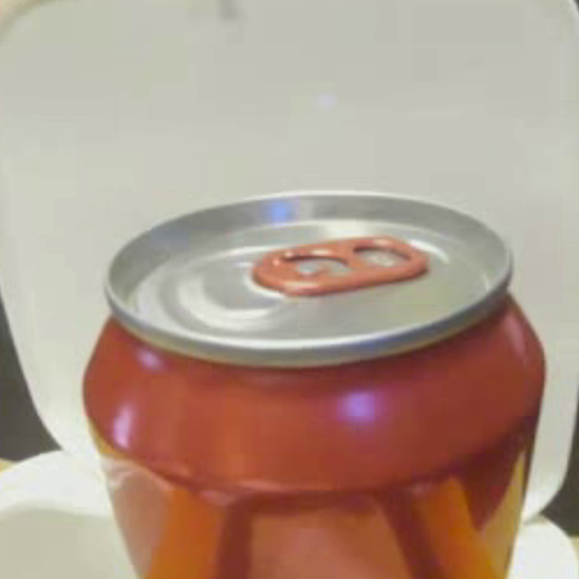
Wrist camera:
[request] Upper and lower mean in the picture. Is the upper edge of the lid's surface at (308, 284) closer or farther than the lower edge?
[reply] Farther.
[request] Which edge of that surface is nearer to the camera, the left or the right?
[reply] The right edge.
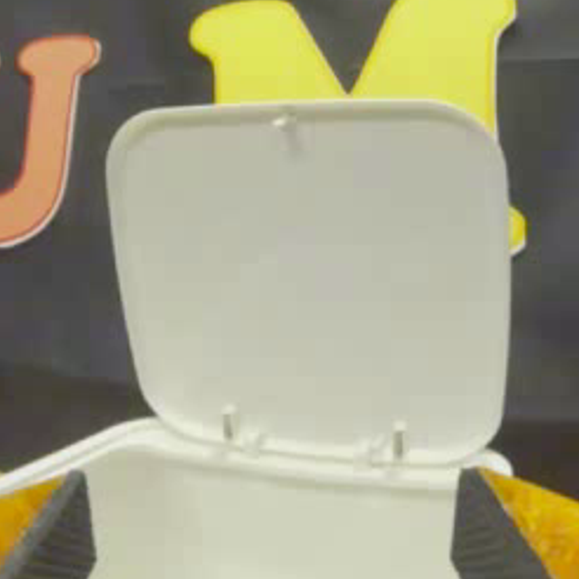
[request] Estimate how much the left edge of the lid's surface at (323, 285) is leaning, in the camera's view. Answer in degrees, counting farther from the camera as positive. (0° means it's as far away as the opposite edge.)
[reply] 16
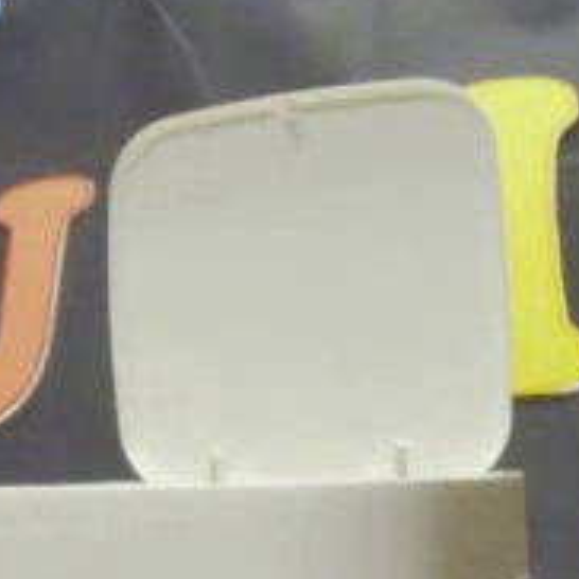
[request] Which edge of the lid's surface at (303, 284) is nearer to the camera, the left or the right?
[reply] The right edge.
